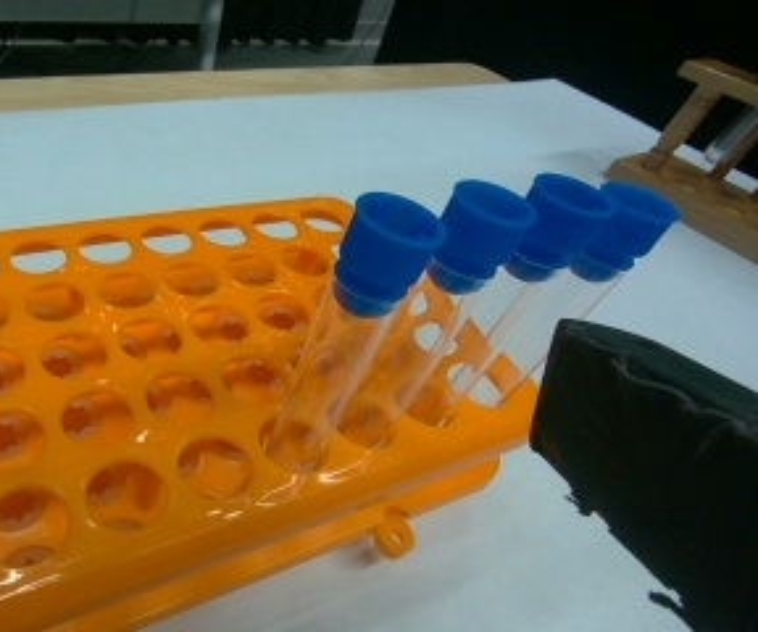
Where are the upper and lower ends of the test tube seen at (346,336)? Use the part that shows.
(405,198) and (289,469)

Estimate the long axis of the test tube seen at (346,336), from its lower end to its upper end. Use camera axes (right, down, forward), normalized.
x=0.31, y=-0.69, z=-0.66

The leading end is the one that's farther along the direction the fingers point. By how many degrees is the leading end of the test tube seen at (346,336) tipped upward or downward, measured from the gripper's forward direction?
Down by 61 degrees

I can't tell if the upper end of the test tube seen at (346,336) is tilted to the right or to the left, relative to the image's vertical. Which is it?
Right

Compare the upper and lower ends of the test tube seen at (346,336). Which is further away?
Lower

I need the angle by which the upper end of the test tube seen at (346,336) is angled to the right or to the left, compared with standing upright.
Left by 1 degree

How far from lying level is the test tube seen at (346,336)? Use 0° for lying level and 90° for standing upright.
86 degrees

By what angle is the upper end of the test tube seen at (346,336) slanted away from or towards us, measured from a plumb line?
Towards by 4 degrees

